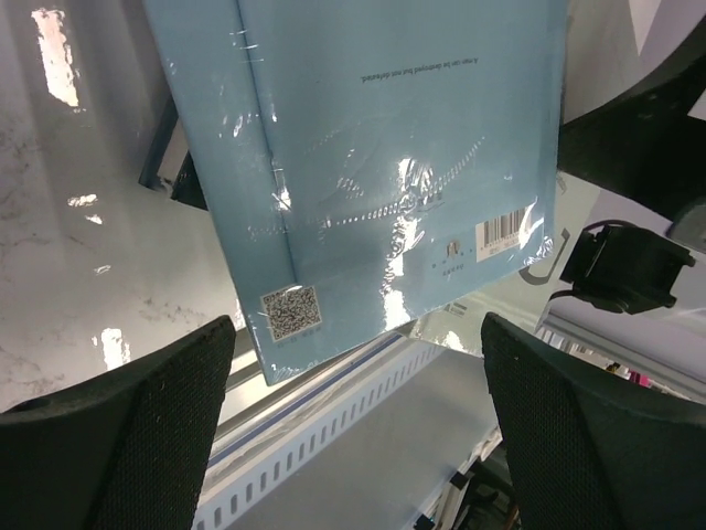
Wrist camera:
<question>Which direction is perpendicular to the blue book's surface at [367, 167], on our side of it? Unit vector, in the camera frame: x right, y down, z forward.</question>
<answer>x=0.47, y=0.36, z=-0.81</answer>
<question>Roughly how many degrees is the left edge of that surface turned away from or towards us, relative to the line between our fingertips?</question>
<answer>29° towards.</answer>
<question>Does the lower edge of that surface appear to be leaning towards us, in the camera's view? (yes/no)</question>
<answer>No.</answer>
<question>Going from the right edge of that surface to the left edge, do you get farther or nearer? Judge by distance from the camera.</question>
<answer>Nearer.</answer>
